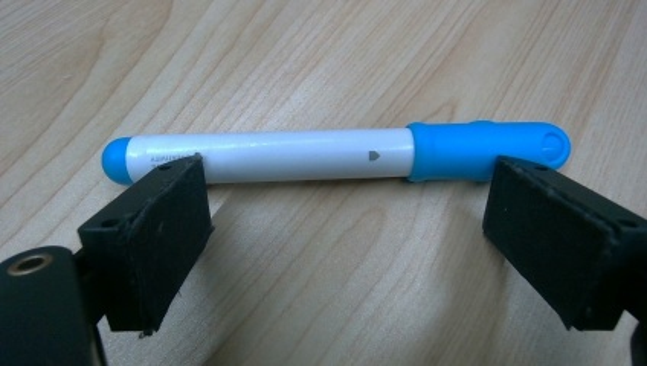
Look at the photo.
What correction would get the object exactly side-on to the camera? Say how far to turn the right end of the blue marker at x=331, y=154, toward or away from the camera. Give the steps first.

Ends: right x=569, y=151; left x=102, y=157
Axis, left to right (right, down, forward): [1.00, -0.01, 0.00]
Result: turn it toward the camera by 2°

